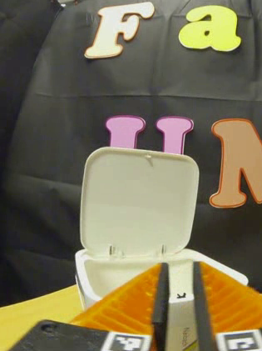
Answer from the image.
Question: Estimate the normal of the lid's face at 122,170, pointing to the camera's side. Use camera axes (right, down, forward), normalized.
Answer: x=0.32, y=0.31, z=-0.89

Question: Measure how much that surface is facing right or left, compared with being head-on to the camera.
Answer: right by 18 degrees

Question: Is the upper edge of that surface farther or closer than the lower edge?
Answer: closer

